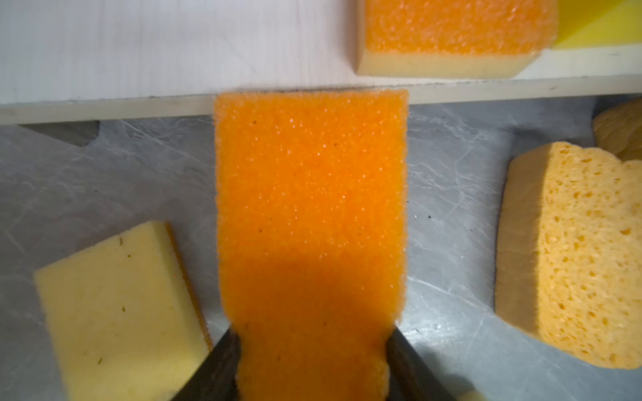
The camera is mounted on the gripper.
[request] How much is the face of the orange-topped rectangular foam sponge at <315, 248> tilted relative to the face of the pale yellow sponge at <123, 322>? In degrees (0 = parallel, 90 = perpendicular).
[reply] 6°
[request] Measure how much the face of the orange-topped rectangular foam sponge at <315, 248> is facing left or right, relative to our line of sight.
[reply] Right by 1°
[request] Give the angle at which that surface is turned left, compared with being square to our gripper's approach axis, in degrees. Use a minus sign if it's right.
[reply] 0
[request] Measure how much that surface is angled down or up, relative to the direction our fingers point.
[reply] Up by 27°
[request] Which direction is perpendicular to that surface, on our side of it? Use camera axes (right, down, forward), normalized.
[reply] (0.05, 0.01, -1.00)
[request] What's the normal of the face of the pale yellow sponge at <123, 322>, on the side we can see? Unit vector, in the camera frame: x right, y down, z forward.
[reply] (0.08, -0.09, -0.99)
